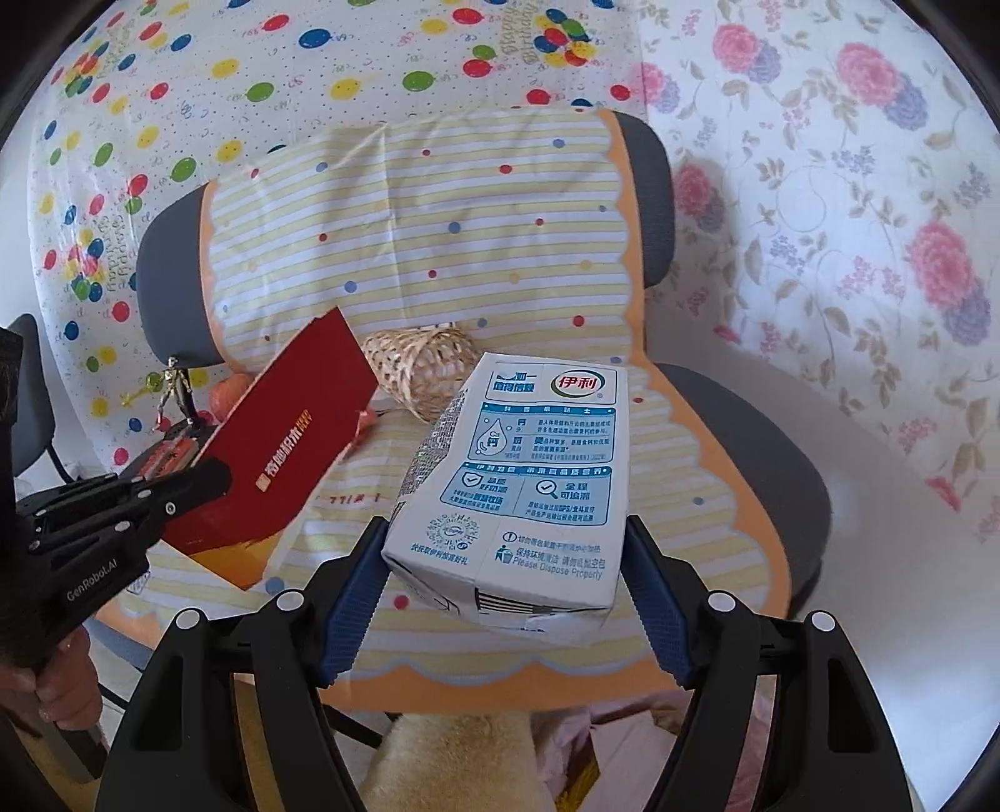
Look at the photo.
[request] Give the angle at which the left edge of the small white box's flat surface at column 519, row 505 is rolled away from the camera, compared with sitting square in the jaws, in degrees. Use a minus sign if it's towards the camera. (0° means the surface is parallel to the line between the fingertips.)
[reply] 6
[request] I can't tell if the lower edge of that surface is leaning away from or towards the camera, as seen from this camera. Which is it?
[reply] towards
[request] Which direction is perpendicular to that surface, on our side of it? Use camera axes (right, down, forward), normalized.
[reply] [-0.11, -0.77, -0.62]
